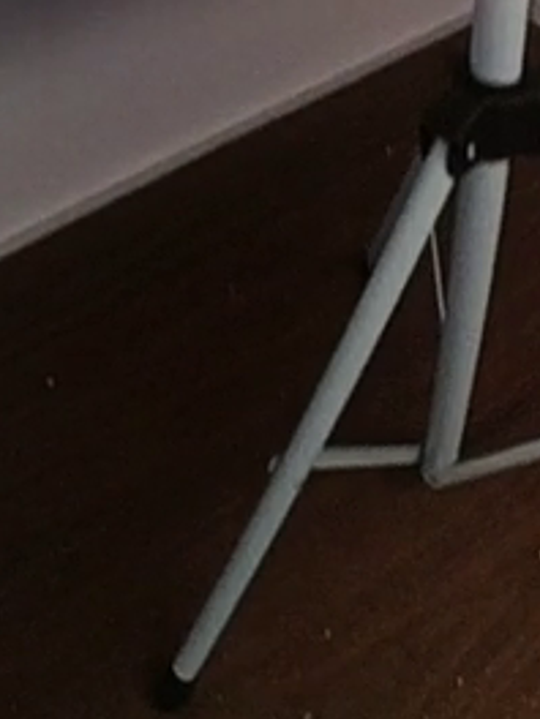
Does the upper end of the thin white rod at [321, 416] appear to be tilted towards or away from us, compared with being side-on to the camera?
towards us
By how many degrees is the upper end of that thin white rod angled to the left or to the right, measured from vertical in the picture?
27 deg to the right
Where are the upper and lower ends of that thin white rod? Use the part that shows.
[450, 147] and [179, 678]
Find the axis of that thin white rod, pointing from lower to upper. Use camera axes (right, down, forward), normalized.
x=0.38, y=-0.83, z=-0.41
